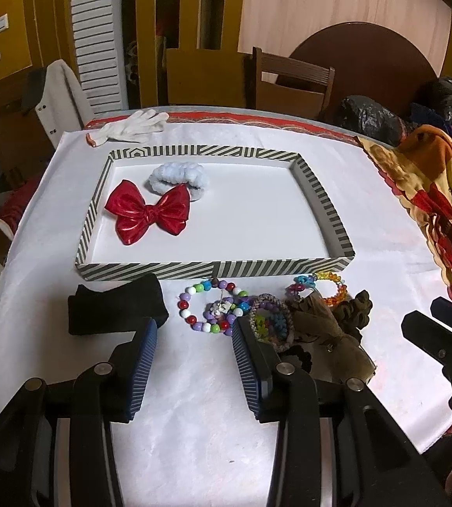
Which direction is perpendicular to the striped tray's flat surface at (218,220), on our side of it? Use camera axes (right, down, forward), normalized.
[0.14, -0.56, -0.82]

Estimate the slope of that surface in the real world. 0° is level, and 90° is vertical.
1 deg.

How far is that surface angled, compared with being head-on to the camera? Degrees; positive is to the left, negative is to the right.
-9

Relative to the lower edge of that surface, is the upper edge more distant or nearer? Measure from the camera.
More distant.

